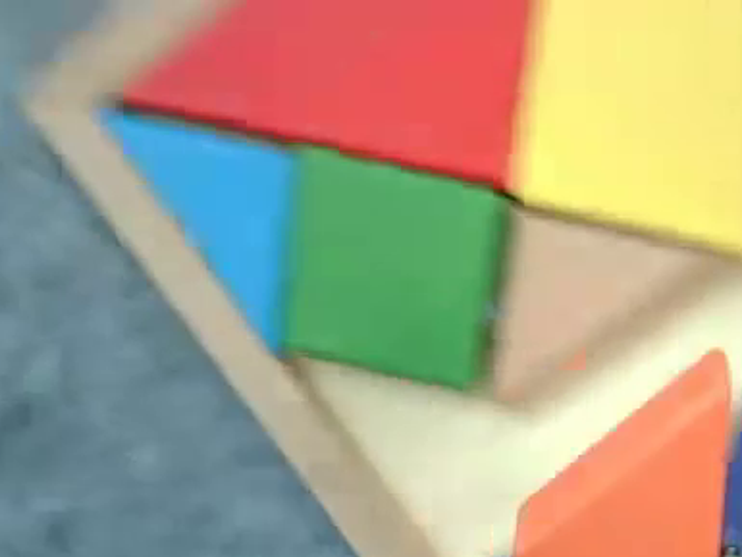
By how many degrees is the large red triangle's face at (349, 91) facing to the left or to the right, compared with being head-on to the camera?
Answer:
18° left
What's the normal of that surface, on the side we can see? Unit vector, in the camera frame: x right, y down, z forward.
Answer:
[-0.29, 0.05, -0.96]
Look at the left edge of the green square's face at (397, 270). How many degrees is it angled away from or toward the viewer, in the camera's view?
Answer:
15° away
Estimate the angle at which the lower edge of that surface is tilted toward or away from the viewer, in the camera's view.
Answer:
2° away
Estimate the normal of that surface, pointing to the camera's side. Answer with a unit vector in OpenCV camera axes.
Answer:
[-0.29, 0.05, -0.96]
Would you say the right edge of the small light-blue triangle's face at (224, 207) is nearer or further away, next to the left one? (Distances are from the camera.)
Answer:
nearer
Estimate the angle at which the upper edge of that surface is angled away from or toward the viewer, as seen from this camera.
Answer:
0°
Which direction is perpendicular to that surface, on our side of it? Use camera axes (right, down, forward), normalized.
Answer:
[-0.29, 0.06, -0.95]
